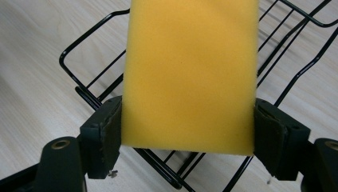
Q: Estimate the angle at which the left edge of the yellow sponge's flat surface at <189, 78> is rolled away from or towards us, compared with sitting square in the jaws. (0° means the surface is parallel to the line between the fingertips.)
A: Away by 3°
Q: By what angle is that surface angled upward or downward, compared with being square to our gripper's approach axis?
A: Up by 20°
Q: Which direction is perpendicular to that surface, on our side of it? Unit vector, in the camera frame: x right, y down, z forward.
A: (-0.05, -0.04, -1.00)
